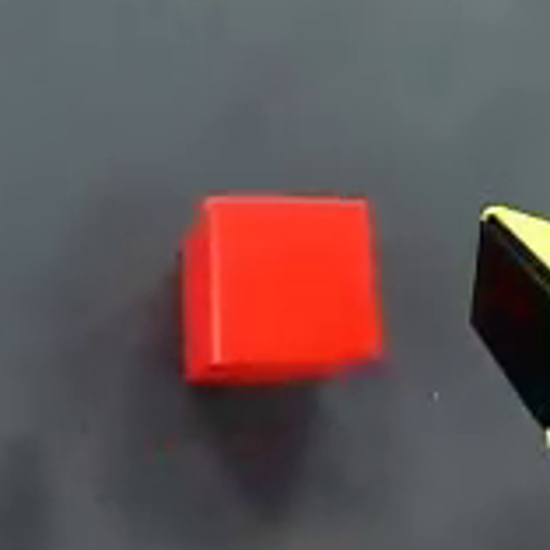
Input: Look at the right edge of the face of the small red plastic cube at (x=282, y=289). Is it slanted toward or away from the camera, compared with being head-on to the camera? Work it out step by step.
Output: Normal (right, down, forward): x=0.24, y=-0.26, z=-0.94
Result: away from the camera
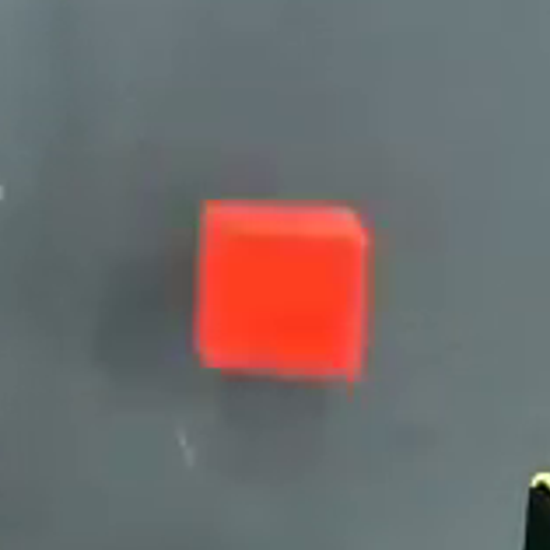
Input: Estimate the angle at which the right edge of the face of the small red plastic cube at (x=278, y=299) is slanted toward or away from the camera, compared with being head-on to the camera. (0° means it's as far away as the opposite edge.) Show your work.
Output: Normal (right, down, forward): x=-0.09, y=0.04, z=-1.00
Result: 5° toward the camera
